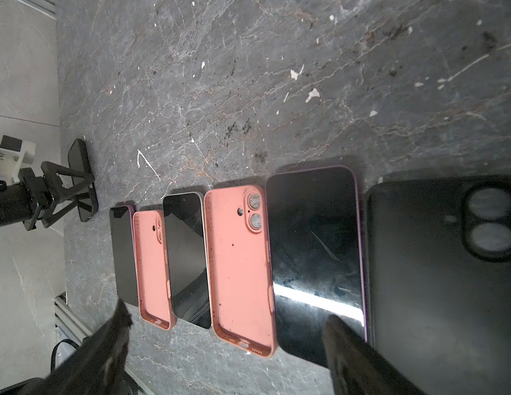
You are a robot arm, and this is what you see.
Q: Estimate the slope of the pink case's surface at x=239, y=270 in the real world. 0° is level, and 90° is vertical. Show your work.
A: Normal (right, down, forward): x=-0.49, y=0.05, z=-0.87
Up: x=-0.50, y=0.04, z=-0.87
Result: 1°
